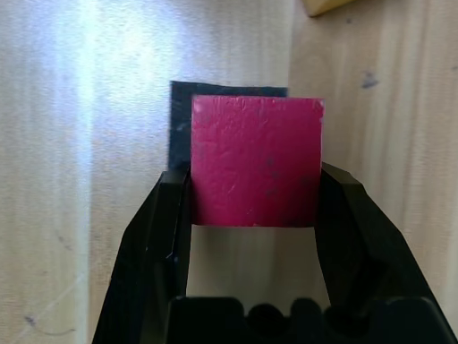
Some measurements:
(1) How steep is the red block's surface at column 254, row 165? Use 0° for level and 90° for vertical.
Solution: 3 degrees
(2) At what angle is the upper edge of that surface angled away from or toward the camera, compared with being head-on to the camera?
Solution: Toward by 8 degrees
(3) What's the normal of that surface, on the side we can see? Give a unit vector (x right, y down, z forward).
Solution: x=0.03, y=0.16, z=-0.99
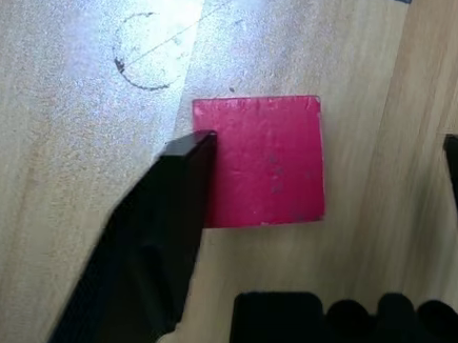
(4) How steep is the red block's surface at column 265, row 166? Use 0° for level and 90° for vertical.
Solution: 5 degrees
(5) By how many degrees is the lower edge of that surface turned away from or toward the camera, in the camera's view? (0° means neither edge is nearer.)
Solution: Away by 3 degrees
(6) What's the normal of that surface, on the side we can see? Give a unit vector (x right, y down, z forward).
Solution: x=-0.03, y=0.06, z=-1.00
